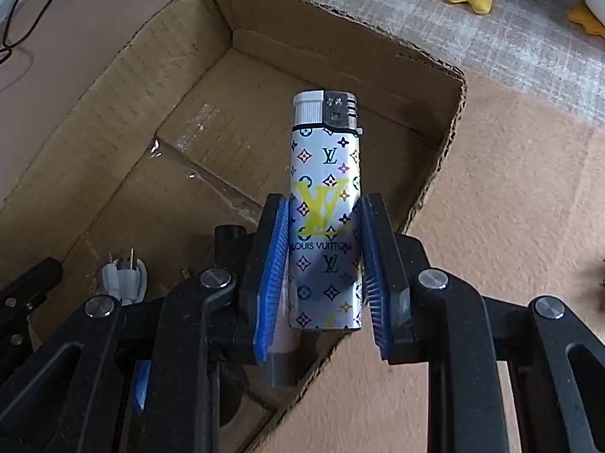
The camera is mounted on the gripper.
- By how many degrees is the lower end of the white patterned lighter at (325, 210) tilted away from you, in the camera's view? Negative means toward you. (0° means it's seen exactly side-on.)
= -3
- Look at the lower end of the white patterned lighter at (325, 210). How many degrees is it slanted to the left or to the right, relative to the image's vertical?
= To the left by 1 deg
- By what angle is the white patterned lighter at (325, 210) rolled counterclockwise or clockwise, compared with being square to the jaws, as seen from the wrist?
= Clockwise by 1 deg
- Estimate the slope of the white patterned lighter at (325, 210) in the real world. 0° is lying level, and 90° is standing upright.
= 13 deg
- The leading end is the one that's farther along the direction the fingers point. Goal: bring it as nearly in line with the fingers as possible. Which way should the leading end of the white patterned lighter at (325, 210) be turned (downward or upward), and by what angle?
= Turn it downward by 56 deg
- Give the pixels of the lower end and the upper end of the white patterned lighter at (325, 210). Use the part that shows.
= (323, 330) and (327, 90)
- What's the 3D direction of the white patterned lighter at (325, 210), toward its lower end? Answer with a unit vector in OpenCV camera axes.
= [-0.03, 1.00, -0.01]
